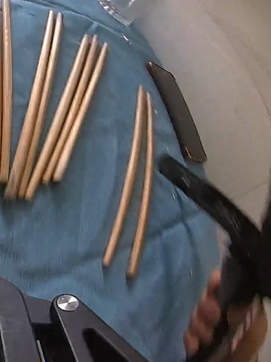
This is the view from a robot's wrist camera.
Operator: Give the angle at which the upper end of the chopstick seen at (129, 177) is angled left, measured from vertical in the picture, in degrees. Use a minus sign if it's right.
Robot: -12
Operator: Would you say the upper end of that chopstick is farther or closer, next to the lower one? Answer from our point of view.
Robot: farther
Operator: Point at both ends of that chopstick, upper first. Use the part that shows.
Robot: (141, 85) and (103, 266)
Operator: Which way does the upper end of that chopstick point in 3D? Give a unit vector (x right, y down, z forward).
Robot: x=0.14, y=-0.72, z=0.68
